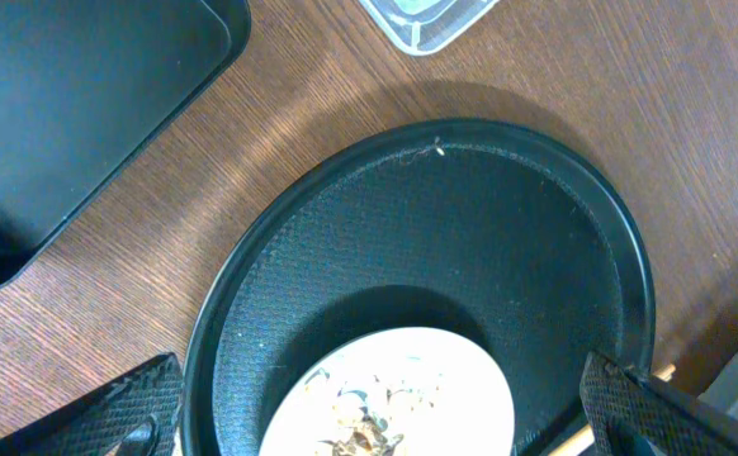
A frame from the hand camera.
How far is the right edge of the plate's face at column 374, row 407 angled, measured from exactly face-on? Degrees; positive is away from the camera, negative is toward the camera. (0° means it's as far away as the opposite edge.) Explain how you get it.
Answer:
Normal (right, down, forward): x=0.28, y=0.10, z=-0.95
Result: 20
